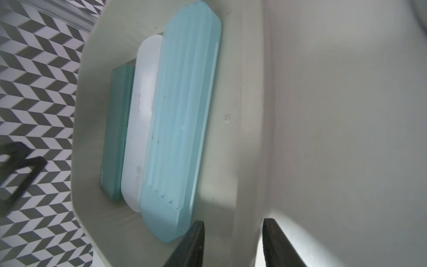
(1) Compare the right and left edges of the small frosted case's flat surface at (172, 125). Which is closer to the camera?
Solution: Right.
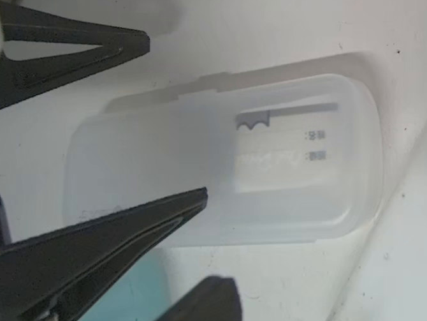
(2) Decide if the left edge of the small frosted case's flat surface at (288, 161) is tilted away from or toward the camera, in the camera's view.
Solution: Away.
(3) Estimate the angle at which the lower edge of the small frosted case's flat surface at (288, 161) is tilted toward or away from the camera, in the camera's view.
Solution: 4° away.
